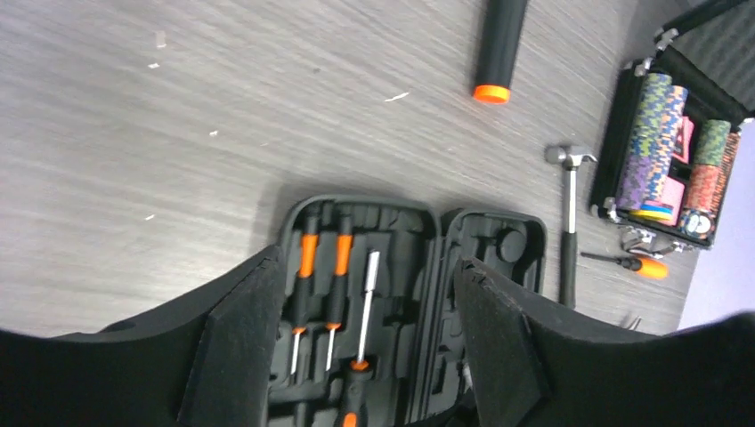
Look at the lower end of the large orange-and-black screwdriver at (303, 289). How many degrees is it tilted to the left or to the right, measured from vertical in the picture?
8° left
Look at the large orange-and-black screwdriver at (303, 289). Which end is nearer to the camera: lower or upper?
upper
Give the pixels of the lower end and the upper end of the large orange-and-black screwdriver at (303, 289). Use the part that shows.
(291, 374) and (313, 211)
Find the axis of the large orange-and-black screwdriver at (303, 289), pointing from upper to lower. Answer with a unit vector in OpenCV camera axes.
x=-0.15, y=0.99, z=0.08
